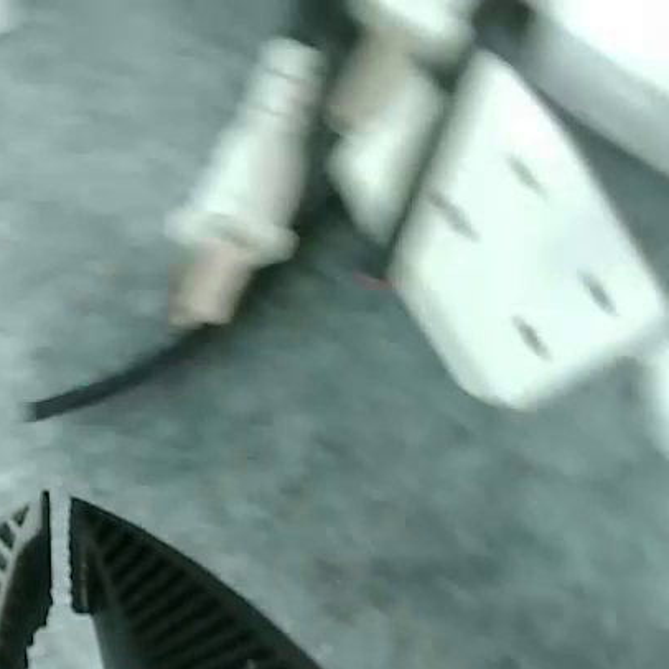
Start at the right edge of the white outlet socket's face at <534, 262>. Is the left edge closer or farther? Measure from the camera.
Closer.
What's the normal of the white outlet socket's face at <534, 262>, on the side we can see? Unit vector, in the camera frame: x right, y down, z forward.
x=0.13, y=0.08, z=-0.99
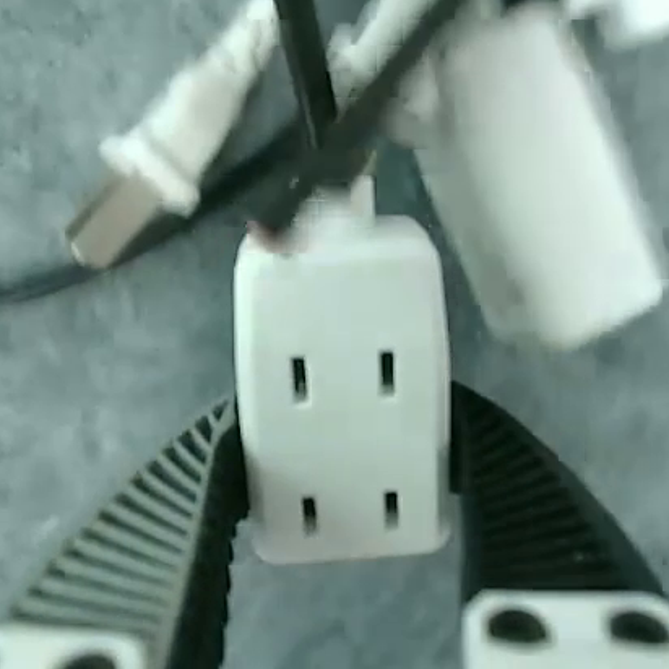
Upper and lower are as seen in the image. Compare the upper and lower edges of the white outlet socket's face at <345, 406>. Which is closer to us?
Upper.
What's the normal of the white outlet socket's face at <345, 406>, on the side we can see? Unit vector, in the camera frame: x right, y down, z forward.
x=0.00, y=0.37, z=-0.93
